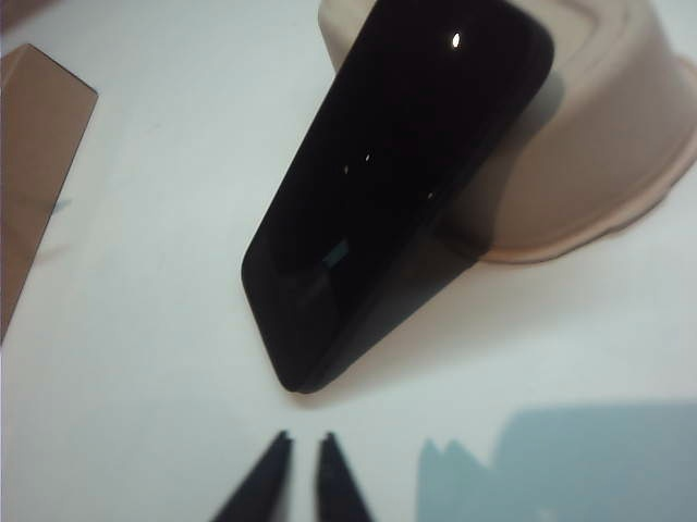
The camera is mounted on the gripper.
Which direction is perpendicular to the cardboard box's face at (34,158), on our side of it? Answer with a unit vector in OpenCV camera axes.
x=0.86, y=-0.15, z=-0.49
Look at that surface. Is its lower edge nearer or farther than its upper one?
Nearer.
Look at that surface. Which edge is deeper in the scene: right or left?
Right.
